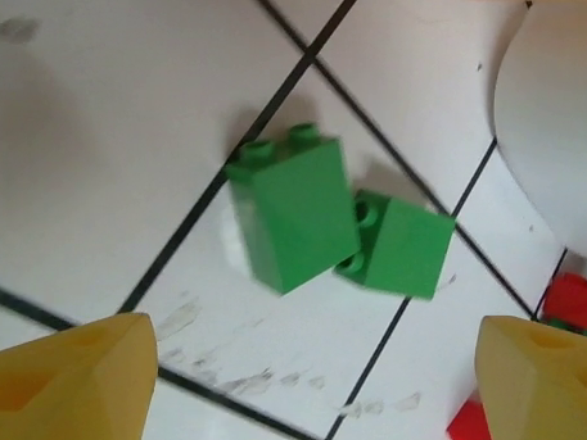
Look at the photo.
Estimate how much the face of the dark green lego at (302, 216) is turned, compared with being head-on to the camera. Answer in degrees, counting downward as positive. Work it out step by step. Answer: Normal (right, down, forward): x=0.56, y=0.23, z=-0.79
Result: 16
